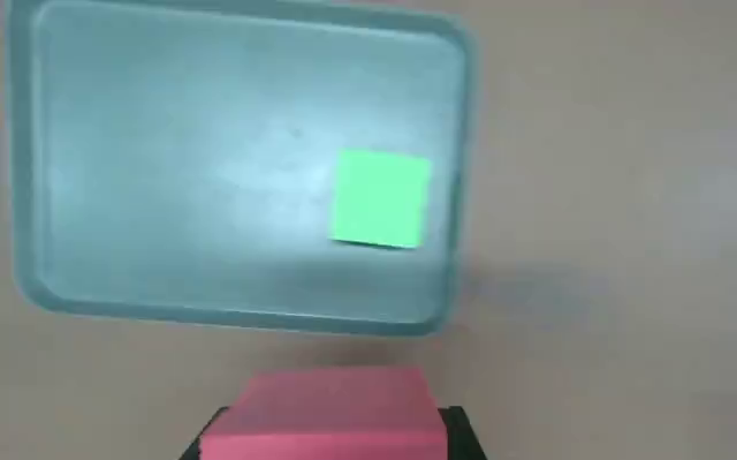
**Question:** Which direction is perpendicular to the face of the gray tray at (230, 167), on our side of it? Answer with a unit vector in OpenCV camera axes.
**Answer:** x=0.03, y=0.03, z=-1.00

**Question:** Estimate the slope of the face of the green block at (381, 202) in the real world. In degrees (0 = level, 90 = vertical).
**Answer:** 1 degree

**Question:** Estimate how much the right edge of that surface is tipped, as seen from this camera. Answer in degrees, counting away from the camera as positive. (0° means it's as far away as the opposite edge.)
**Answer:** 3

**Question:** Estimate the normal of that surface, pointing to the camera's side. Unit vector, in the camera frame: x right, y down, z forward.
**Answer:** x=0.03, y=0.02, z=-1.00

